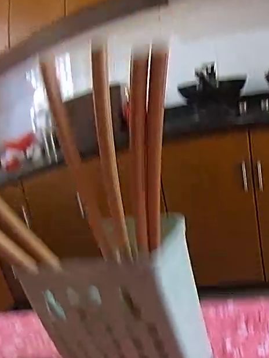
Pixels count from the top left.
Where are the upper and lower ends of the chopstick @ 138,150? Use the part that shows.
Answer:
142,47 and 144,254
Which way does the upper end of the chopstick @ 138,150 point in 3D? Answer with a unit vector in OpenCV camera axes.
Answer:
(-0.07, -0.74, -0.67)
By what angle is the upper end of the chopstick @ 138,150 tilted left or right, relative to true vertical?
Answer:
7° right
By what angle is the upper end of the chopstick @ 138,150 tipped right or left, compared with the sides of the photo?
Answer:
1° left
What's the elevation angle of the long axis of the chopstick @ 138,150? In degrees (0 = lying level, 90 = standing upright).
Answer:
56°
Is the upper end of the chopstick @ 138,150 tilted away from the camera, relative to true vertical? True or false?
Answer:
false
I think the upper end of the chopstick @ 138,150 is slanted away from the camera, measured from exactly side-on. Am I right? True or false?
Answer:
false
